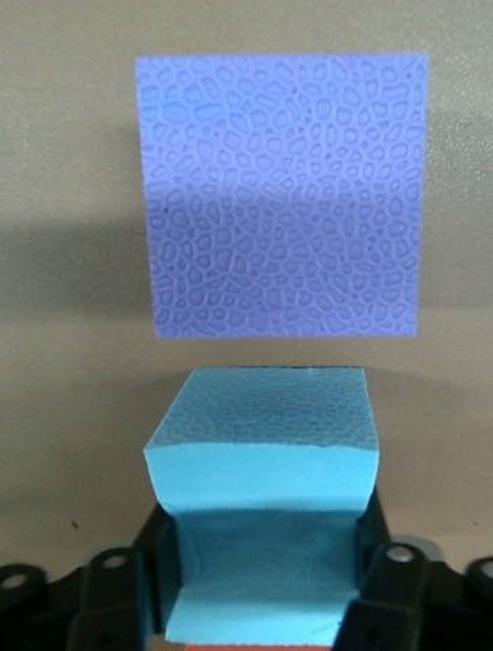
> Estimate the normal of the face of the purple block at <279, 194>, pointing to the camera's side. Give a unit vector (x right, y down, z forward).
(-0.10, 0.27, -0.96)
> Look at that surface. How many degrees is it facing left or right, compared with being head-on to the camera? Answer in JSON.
{"direction": "left", "degrees": 2}
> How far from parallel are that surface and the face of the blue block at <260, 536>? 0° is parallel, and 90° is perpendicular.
3 deg.
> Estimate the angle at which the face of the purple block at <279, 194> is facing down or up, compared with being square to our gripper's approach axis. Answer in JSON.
{"direction": "down", "degrees": 9}
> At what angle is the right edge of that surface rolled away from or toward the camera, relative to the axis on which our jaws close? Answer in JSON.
{"direction": "none", "degrees": 0}
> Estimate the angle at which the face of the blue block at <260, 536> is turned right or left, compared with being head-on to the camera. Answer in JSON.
{"direction": "left", "degrees": 7}
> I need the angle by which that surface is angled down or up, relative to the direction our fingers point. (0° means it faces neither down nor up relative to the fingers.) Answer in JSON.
{"direction": "down", "degrees": 6}
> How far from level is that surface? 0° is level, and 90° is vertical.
2 deg.
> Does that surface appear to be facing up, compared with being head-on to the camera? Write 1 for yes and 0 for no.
0
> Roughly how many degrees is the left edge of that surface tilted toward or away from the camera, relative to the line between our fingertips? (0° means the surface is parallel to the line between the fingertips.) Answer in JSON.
{"direction": "away", "degrees": 2}
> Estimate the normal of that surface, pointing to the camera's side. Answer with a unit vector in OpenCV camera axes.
(-0.14, 0.22, -0.97)
